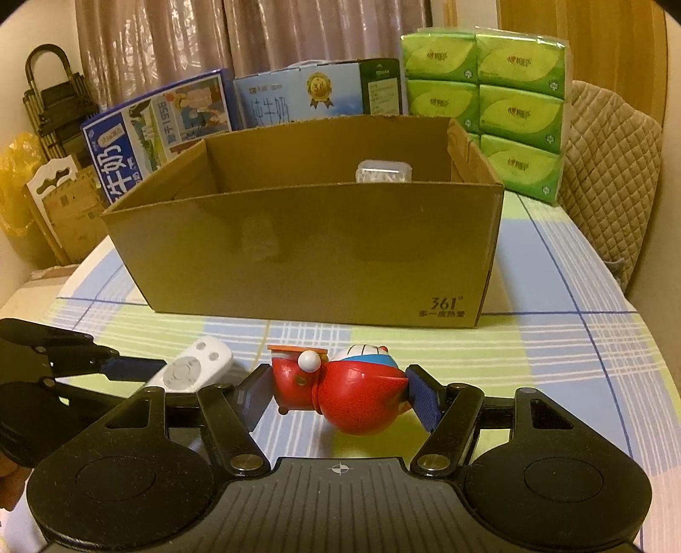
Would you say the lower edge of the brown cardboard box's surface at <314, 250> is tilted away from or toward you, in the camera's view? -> away
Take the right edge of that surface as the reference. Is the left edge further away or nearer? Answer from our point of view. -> further away
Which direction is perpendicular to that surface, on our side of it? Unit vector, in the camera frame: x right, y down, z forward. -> [-0.16, 0.66, -0.73]
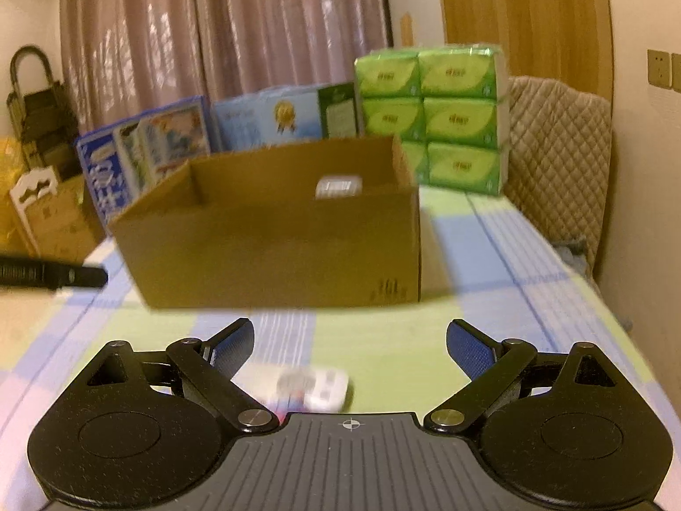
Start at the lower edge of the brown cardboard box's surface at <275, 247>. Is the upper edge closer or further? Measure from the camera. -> closer
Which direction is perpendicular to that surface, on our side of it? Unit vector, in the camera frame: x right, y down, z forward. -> [-0.07, 0.57, -0.82]
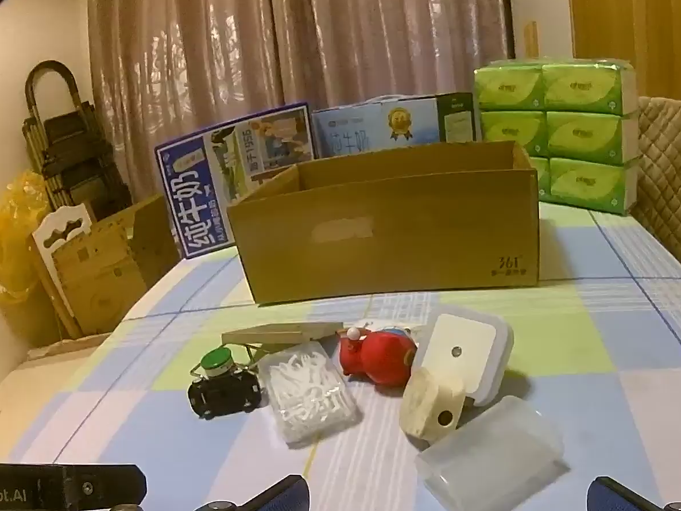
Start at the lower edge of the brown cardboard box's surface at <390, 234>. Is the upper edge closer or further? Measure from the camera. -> closer
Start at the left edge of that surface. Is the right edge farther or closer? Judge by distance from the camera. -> closer
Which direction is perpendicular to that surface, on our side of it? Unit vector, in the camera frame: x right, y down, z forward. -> [-0.26, 0.42, -0.87]
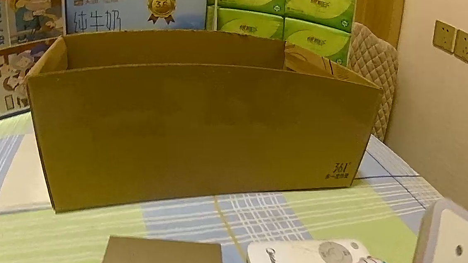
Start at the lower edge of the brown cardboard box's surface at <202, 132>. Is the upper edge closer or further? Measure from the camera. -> closer
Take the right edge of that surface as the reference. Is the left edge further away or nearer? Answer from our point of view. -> nearer
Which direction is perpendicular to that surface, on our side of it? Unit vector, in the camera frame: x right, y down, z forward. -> [0.35, 0.47, -0.81]
